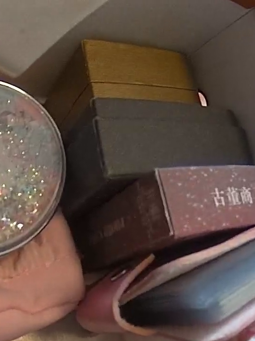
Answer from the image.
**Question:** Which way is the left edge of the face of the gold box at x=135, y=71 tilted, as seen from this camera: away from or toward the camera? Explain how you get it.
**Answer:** Normal (right, down, forward): x=0.43, y=-0.38, z=-0.82
Result: Toward.

